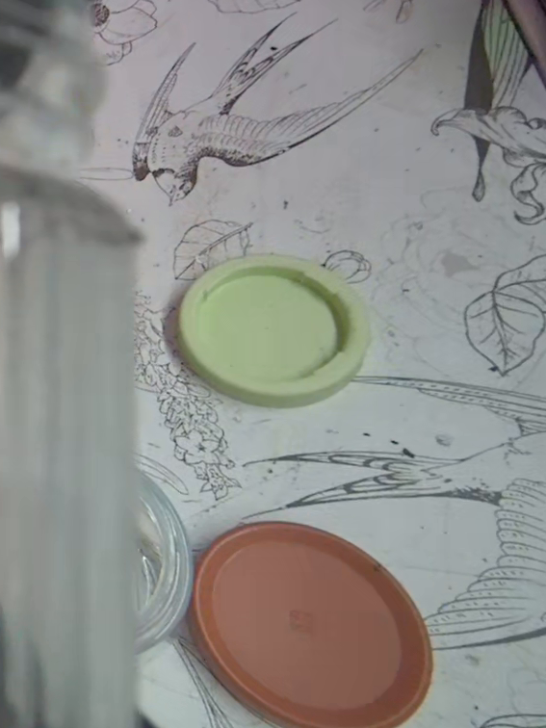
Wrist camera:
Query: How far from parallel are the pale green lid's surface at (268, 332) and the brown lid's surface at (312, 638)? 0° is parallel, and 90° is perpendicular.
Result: 2 degrees
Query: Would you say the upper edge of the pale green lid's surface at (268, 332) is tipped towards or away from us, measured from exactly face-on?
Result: away
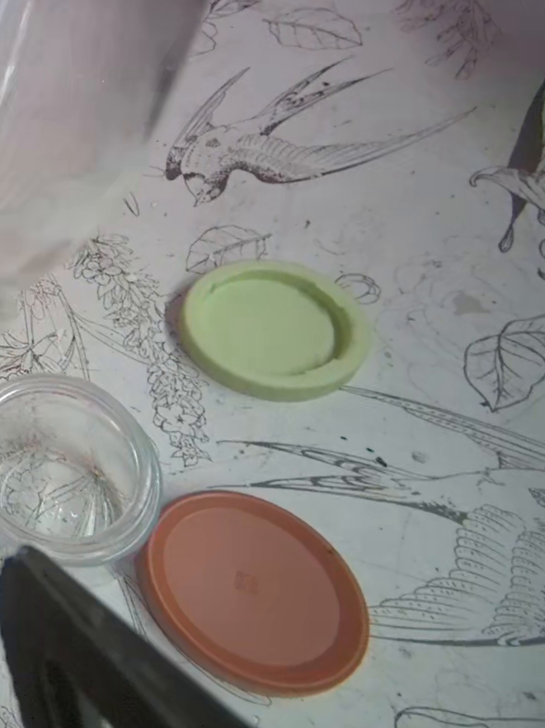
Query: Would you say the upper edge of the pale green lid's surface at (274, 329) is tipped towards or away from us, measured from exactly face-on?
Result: away
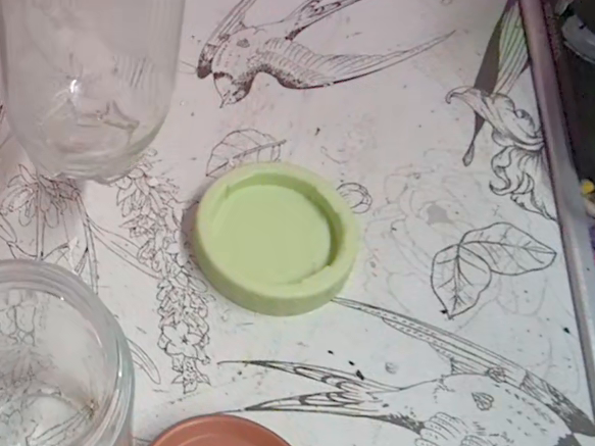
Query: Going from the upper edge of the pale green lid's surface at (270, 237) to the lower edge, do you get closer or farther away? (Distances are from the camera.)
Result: closer
